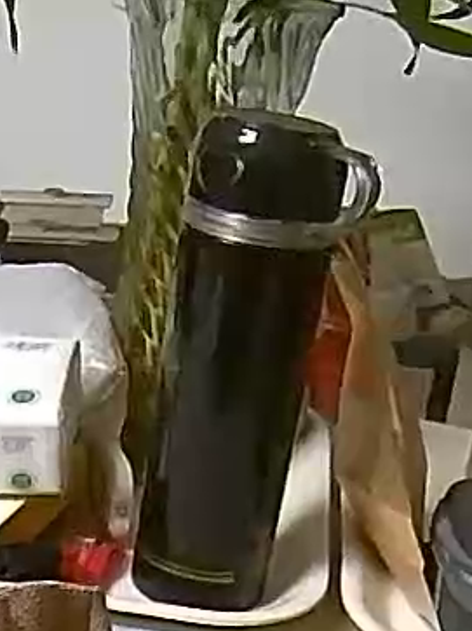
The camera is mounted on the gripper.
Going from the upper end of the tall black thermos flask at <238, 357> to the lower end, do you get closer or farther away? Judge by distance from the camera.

Farther away.

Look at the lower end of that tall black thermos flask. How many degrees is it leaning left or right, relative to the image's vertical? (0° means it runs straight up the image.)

Left by 8 deg.

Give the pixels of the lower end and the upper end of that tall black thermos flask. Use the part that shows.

<204, 610> and <272, 109>

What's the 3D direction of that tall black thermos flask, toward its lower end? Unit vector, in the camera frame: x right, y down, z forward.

(-0.12, 0.94, 0.31)

